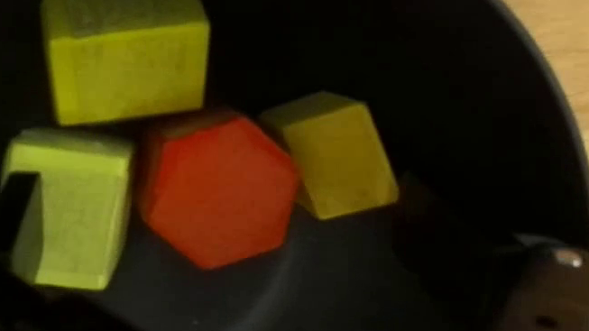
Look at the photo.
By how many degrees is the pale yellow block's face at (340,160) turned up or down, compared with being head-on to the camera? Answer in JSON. {"direction": "down", "degrees": 8}
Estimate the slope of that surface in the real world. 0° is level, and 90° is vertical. 11 deg
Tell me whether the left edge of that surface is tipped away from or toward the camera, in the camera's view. Toward
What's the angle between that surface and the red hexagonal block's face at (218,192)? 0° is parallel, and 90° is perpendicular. 18 deg
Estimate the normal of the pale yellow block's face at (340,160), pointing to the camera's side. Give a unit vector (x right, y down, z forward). [0.18, 0.14, -0.97]
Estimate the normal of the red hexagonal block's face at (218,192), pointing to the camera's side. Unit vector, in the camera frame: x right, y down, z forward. [0.40, 0.33, -0.86]
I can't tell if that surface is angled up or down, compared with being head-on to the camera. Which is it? Down
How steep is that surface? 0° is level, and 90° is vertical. 7 deg
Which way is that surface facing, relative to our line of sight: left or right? Right
